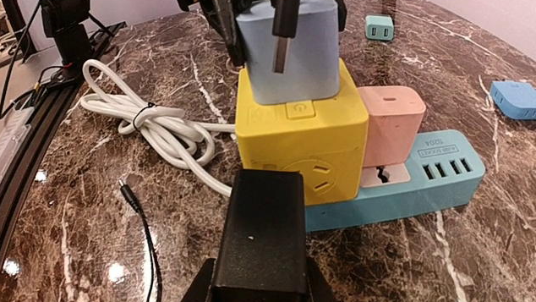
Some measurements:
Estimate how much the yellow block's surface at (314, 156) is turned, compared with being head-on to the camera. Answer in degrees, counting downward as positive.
45
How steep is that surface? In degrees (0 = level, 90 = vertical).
89 degrees
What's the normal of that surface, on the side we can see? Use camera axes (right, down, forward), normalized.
x=0.04, y=0.68, z=-0.73
